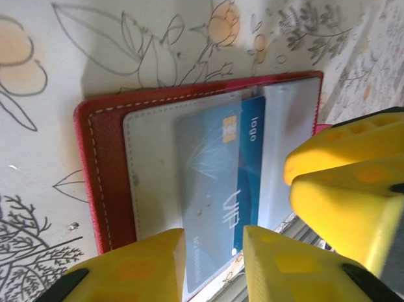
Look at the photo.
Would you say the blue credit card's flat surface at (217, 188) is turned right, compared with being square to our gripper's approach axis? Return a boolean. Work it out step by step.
Normal (right, down, forward): [0.68, 0.27, -0.69]
Fingers: [0.03, -0.45, 0.89]
Result: true
